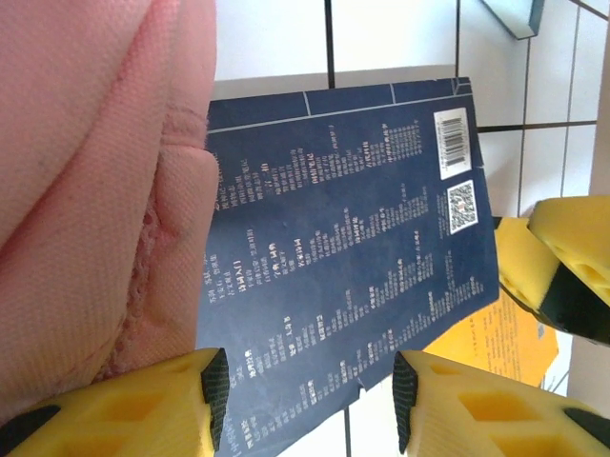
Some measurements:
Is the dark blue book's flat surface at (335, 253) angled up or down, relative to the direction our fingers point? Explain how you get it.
Normal (right, down, forward): x=0.60, y=0.07, z=-0.80
Fingers: x=0.00, y=-0.44, z=0.90
Result: Up
